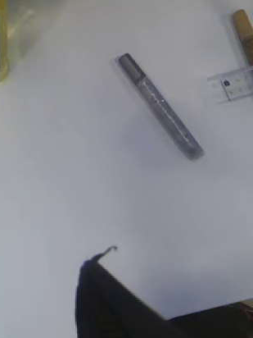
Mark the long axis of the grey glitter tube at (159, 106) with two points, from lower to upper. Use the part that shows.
(198, 158) and (122, 55)
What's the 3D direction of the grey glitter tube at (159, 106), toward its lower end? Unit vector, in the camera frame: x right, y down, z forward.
(0.55, 0.83, -0.06)
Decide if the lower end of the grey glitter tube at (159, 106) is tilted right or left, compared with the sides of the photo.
right
